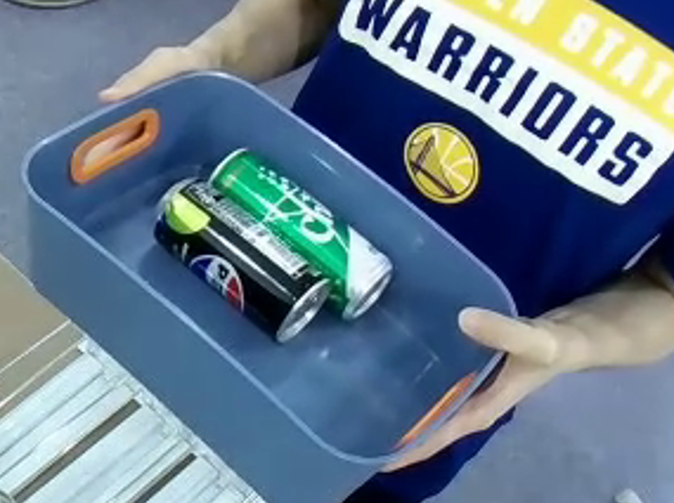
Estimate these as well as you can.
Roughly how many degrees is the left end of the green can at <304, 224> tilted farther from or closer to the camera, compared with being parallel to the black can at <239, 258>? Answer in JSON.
{"direction": "closer", "degrees": 5}
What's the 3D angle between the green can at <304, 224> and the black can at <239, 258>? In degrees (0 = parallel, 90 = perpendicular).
5°
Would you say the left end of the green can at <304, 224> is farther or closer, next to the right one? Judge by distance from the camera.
farther
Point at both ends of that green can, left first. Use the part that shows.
<224, 159> and <382, 293>
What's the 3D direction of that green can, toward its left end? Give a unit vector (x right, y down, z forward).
x=-0.74, y=-0.65, z=0.16
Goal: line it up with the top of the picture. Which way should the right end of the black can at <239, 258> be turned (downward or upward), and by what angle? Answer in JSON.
{"turn": "up", "degrees": 39}
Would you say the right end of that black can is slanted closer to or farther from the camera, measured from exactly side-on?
closer
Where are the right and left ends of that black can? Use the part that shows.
<313, 318> and <164, 200>
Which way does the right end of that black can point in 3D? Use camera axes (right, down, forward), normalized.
x=0.76, y=0.61, z=-0.24
